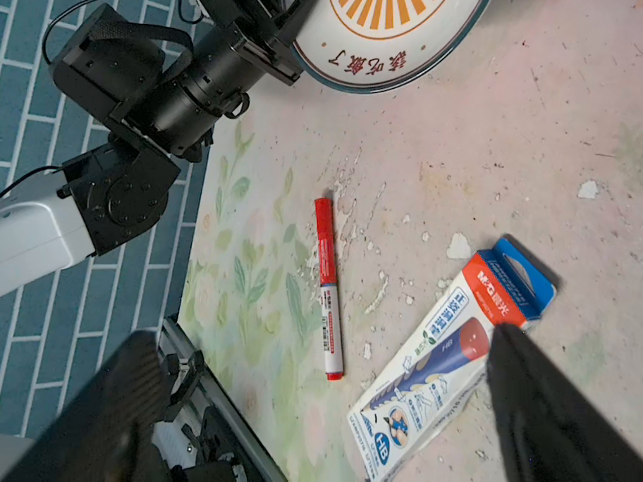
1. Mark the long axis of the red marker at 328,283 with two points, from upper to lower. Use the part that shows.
323,197 and 334,380
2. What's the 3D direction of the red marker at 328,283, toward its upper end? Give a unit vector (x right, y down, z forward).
x=-0.06, y=-0.99, z=0.14
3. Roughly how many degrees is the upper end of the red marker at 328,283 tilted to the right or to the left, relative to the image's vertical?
to the left by 3°
